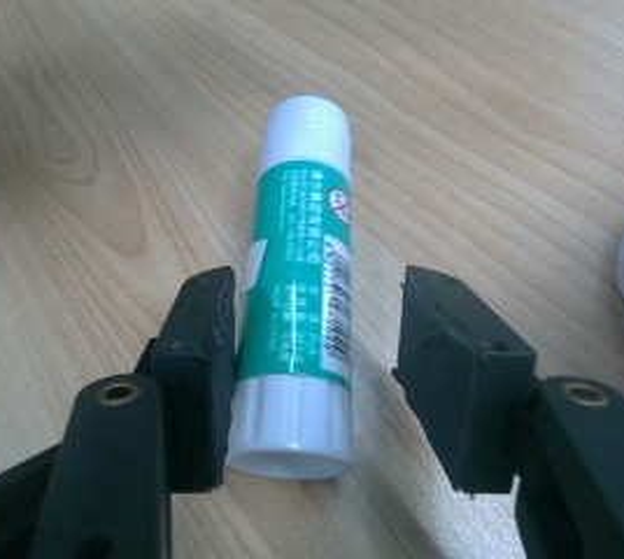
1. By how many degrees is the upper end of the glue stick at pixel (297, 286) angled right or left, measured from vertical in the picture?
right by 3 deg
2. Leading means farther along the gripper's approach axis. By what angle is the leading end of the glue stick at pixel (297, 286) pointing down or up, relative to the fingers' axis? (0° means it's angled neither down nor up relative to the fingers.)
up by 40 deg
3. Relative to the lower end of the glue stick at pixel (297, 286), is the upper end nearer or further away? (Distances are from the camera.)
further away
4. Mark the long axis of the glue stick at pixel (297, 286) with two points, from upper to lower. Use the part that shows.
(306, 96) and (287, 477)
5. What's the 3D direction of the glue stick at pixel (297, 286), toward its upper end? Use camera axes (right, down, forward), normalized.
(0.03, -0.85, 0.53)
